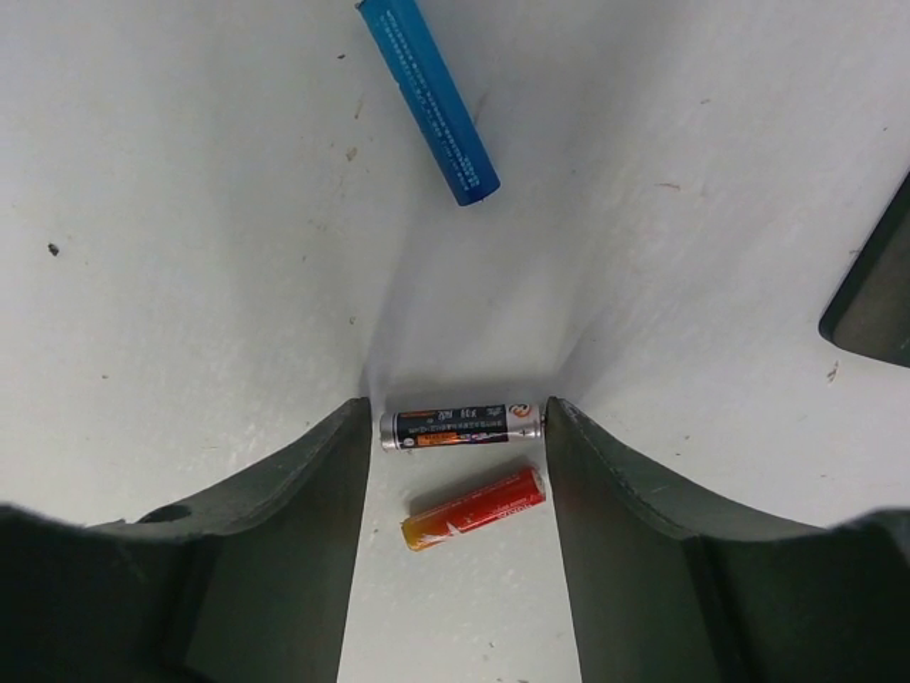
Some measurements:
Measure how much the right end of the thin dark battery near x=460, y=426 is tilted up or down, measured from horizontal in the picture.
Up by 4 degrees.
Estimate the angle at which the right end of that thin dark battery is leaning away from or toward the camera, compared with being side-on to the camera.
Toward by 1 degree.
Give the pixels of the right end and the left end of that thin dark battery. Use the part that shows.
x=541, y=421 and x=380, y=432
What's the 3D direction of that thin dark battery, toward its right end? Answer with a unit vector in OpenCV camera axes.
[1.00, -0.07, -0.01]
